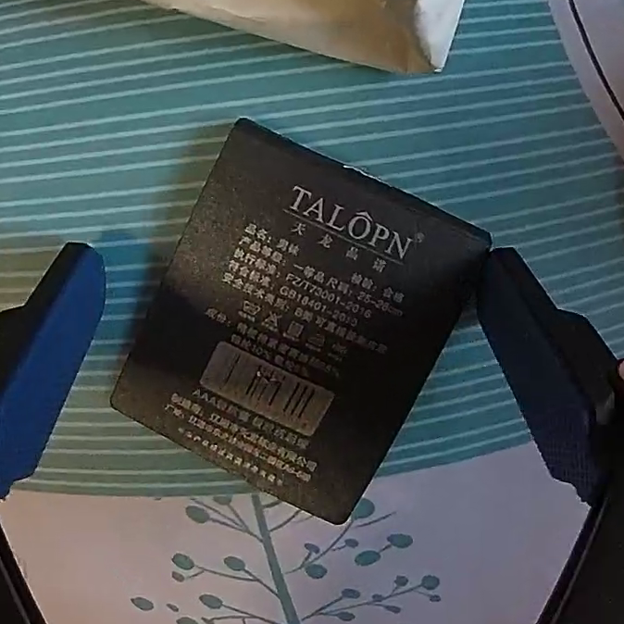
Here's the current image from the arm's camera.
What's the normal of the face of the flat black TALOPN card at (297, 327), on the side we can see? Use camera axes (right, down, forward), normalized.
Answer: (0.01, 0.19, -0.98)
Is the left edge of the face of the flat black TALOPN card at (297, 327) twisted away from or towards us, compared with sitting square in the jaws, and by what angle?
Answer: 3° away.
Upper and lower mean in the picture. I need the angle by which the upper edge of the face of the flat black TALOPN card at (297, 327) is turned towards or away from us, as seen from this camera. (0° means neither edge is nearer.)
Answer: 13° towards.
